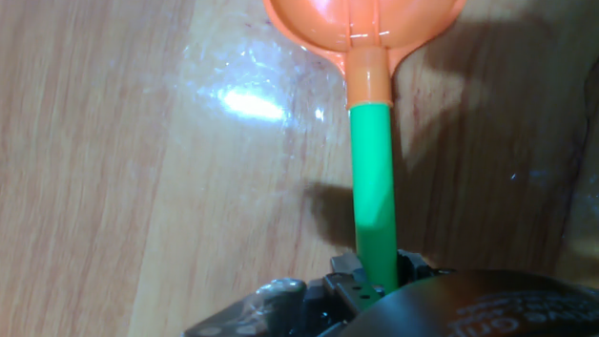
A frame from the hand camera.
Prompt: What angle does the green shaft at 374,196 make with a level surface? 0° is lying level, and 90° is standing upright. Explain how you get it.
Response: Ends: lower 380,292; upper 369,103
Axis, upper to lower (right, down, forward): x=0.03, y=0.99, z=-0.16
Up: x=-0.08, y=0.21, z=-0.97
Result: 21°

